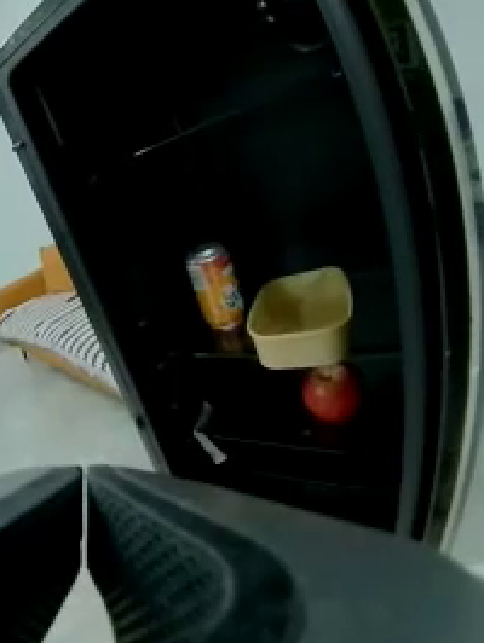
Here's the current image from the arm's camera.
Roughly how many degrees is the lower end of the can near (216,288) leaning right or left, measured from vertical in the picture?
right by 18 deg
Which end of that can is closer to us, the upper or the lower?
upper
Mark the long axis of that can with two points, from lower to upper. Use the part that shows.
(230,332) and (201,245)
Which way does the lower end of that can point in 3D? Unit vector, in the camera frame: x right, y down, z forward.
(0.25, 0.86, 0.45)
